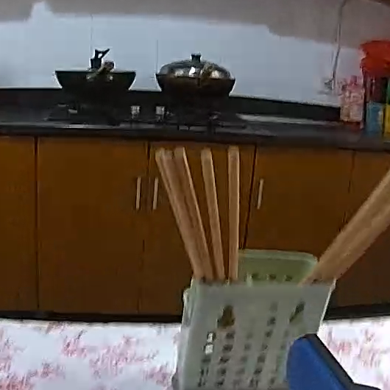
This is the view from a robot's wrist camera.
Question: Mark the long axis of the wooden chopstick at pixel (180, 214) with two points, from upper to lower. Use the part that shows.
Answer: (159, 148) and (200, 280)

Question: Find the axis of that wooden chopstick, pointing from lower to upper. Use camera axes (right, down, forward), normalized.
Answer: x=-0.24, y=-0.82, z=-0.52

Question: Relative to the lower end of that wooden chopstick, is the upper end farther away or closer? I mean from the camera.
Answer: closer

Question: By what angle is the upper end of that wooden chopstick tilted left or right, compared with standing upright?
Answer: 20° left

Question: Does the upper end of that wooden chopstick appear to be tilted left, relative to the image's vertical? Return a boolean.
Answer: true

